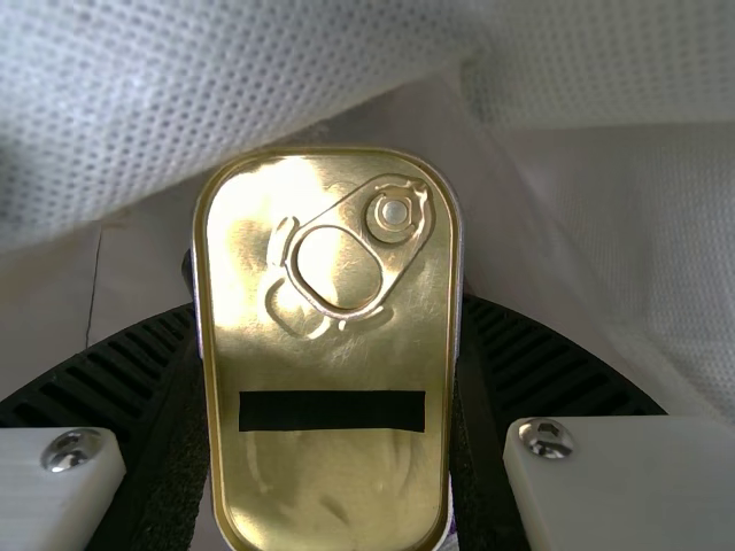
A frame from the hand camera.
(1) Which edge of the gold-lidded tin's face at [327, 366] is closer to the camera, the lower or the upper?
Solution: upper
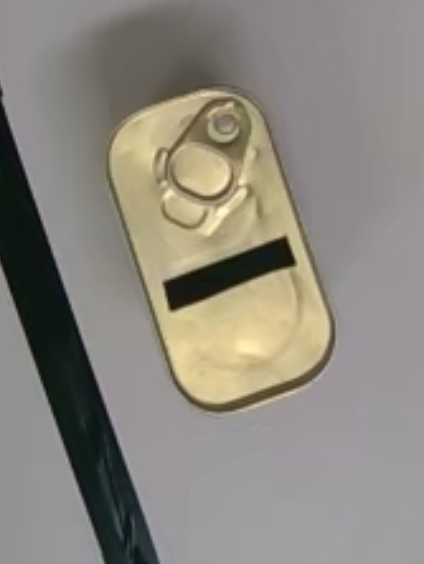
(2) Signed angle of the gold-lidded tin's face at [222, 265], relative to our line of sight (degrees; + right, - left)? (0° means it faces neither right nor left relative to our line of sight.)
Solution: 3
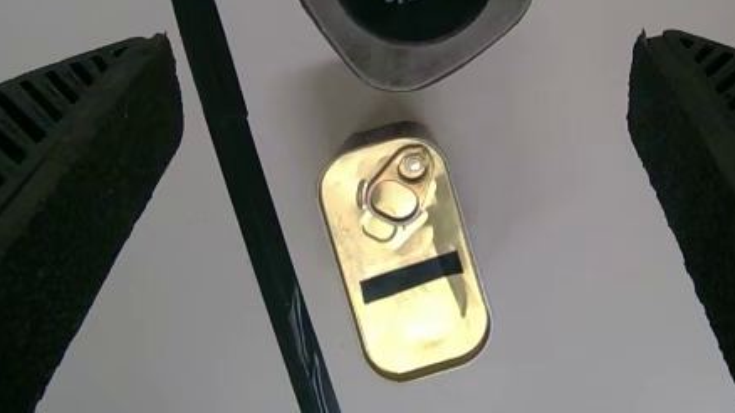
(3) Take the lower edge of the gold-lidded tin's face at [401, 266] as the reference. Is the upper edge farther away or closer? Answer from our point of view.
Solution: closer
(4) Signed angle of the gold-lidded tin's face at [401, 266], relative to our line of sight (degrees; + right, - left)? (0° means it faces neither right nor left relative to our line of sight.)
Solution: 0
